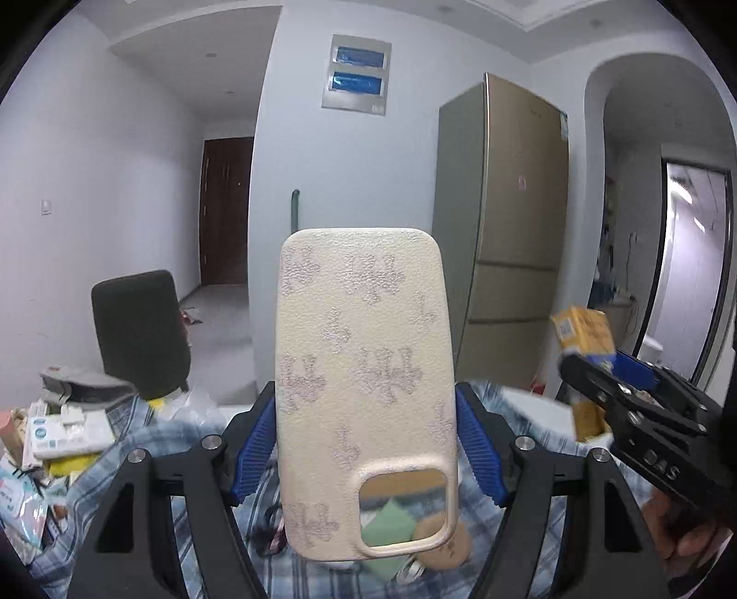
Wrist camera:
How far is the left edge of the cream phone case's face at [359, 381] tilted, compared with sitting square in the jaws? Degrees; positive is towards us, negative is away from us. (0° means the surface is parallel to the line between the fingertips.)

5

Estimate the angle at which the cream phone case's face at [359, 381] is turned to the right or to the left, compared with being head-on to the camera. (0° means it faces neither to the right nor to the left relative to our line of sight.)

4 degrees right.

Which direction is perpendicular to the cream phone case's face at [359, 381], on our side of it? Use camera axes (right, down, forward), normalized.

[0.10, -0.35, -0.93]

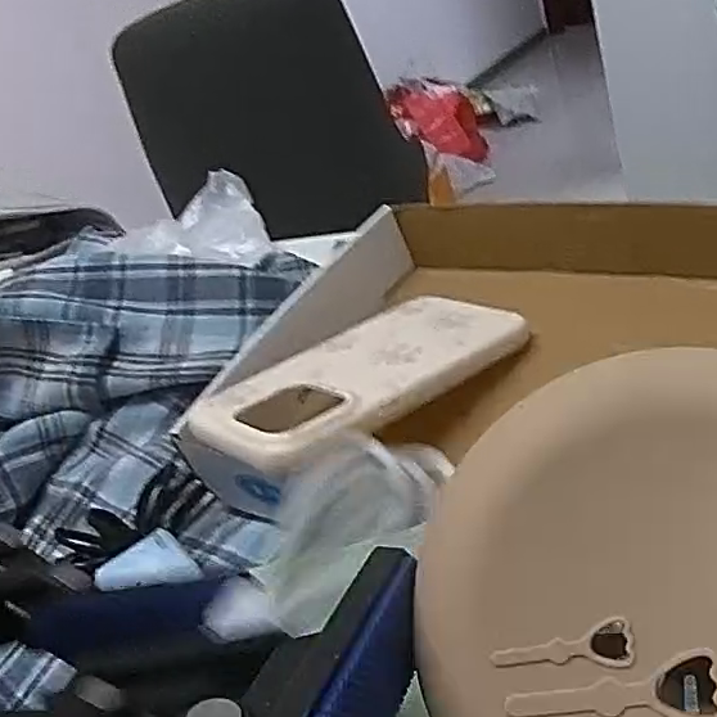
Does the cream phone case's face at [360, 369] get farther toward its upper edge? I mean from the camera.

Yes.

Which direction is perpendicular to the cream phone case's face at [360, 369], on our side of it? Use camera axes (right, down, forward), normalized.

[-0.16, -0.90, -0.40]

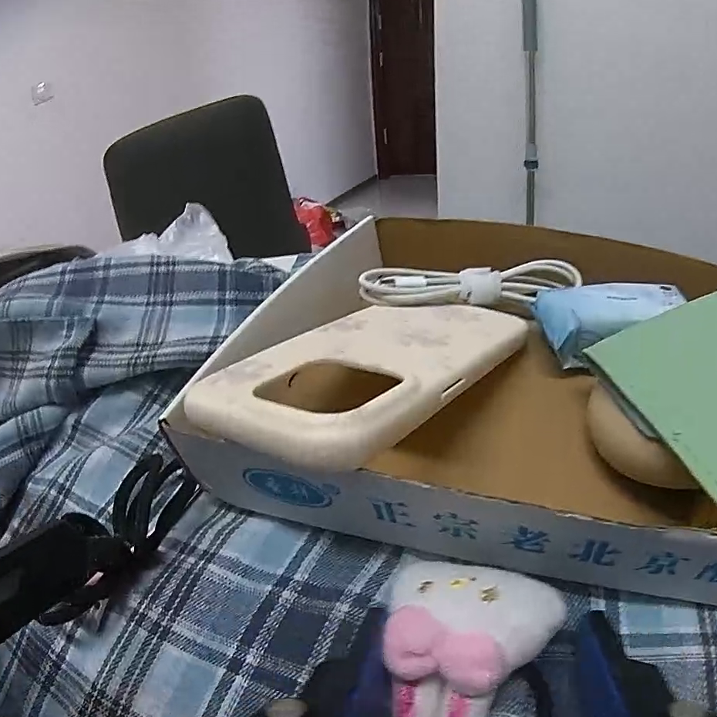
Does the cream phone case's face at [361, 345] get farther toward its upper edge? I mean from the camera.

Yes.

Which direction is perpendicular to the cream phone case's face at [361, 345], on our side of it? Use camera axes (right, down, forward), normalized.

[-0.01, -0.94, -0.34]

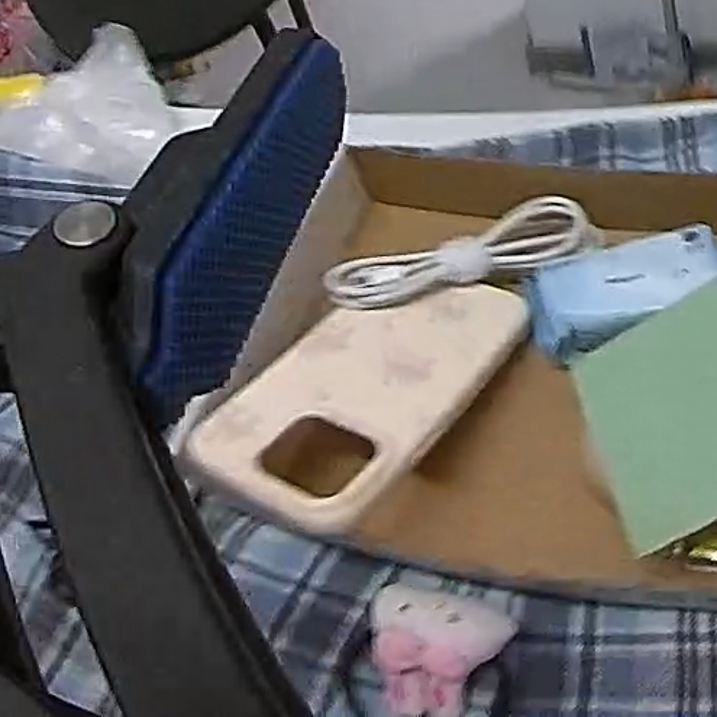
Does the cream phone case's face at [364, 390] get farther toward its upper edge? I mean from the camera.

Yes.

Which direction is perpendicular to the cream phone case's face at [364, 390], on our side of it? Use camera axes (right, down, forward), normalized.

[-0.13, -0.74, -0.66]

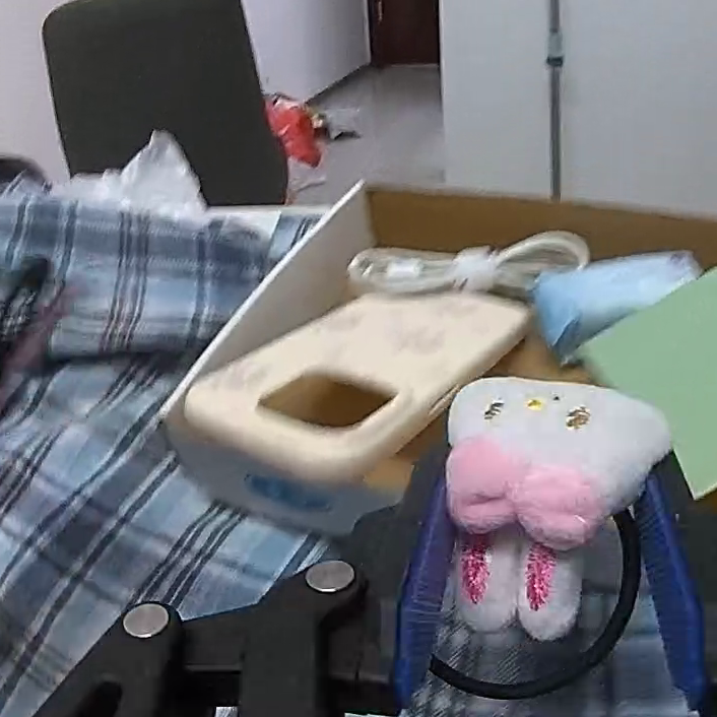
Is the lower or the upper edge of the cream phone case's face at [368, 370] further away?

Upper.

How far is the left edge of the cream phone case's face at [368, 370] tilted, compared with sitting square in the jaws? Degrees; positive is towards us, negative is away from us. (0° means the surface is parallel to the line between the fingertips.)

6

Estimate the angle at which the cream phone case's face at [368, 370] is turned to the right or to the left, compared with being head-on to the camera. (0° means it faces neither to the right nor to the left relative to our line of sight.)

1 degree right.

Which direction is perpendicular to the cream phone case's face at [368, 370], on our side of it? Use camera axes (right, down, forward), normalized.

[0.00, -0.90, -0.43]

